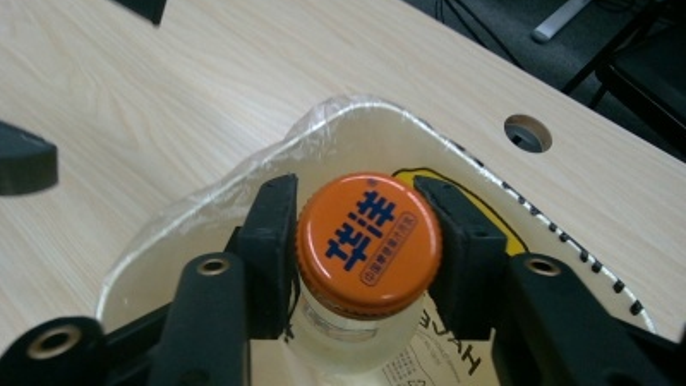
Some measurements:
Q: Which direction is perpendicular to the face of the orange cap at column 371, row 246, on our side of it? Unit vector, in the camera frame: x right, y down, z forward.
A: [0.06, -0.37, -0.93]
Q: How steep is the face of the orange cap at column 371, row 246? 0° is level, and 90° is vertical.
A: 9 degrees.
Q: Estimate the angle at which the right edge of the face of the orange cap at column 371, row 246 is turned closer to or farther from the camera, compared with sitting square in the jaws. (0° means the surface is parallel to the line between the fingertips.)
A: 0 degrees.
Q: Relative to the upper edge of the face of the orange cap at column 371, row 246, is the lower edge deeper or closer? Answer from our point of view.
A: Closer.
